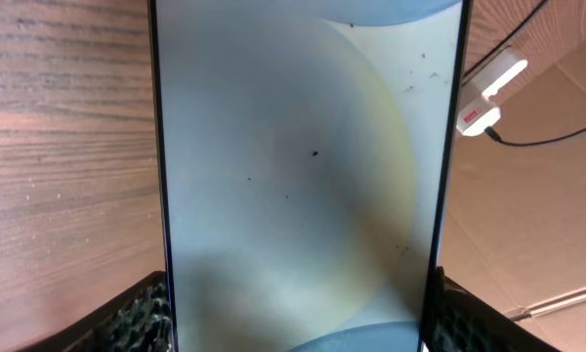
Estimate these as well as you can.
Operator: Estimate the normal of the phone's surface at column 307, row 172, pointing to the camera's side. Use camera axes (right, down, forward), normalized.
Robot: [-0.07, 0.25, -0.97]
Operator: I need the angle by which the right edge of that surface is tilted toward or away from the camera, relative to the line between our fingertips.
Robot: Toward the camera by 2 degrees.
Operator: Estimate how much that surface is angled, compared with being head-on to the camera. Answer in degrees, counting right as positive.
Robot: -1
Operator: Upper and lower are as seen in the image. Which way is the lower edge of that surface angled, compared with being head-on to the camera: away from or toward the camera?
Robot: Away from the camera.
